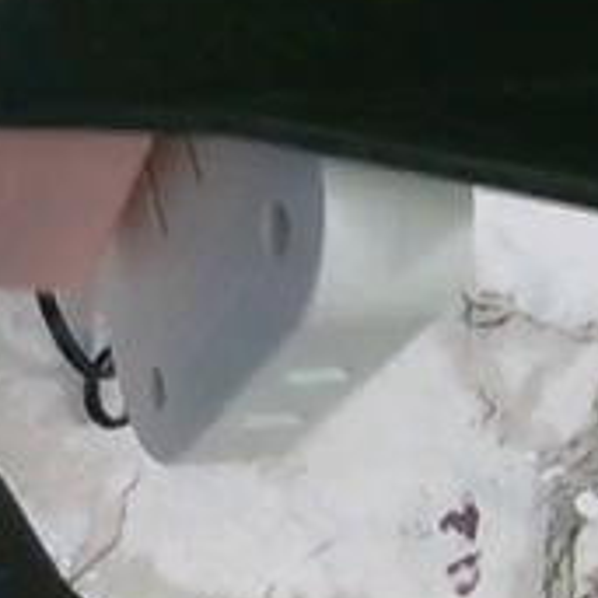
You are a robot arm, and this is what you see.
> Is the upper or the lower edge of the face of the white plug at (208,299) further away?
Lower
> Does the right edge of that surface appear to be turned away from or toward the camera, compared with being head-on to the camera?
Toward
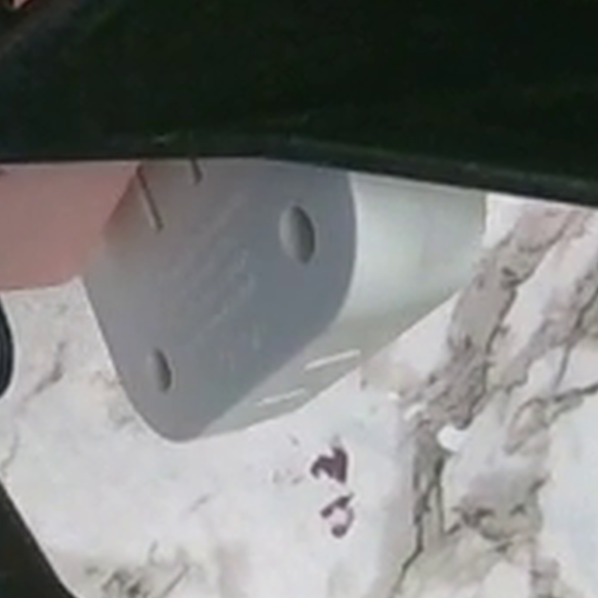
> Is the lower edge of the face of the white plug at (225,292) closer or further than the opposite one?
Further
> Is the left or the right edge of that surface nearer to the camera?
Right
